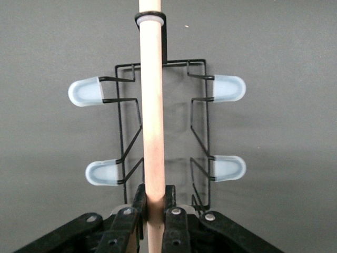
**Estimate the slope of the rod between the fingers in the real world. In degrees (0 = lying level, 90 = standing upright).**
0°.

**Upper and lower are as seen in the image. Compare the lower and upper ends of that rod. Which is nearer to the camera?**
Upper.

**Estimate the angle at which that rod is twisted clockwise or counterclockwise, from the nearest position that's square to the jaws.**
0°.

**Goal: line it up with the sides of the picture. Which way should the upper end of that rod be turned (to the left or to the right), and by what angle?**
Turn it right by 2°.

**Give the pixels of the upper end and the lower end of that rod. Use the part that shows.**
150,20 and 157,252

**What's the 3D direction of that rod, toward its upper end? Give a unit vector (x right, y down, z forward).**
(-0.02, -1.00, -0.09)

